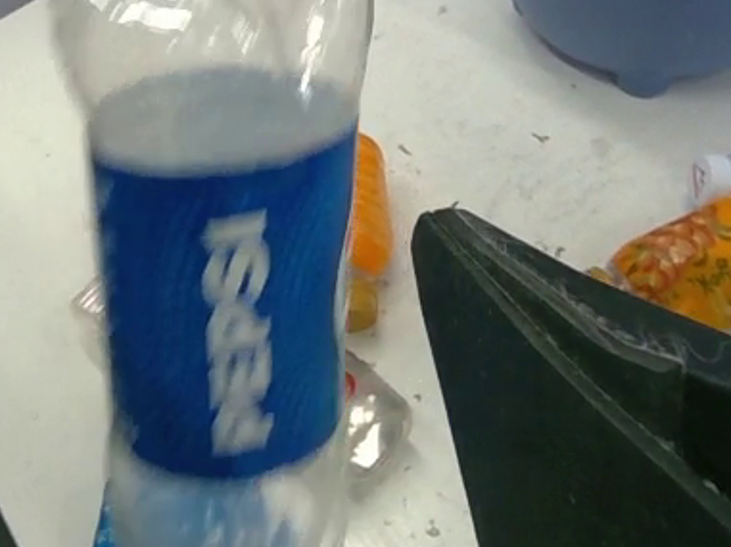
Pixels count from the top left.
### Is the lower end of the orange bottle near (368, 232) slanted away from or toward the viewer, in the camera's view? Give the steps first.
Ends: lower (364, 332); upper (373, 135)
Axis, upper to lower (right, down, forward): [-0.06, 0.95, -0.30]
Result: Toward the viewer.

